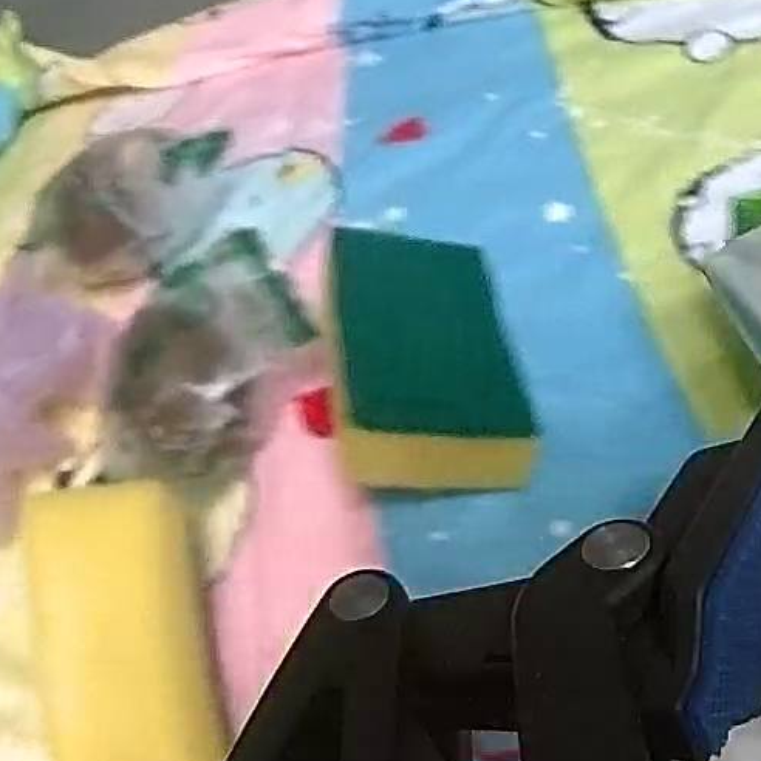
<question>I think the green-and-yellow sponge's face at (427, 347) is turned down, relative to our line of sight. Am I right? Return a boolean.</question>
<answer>False</answer>
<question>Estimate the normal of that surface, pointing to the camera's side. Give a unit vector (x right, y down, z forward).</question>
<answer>(-0.11, -0.66, -0.74)</answer>
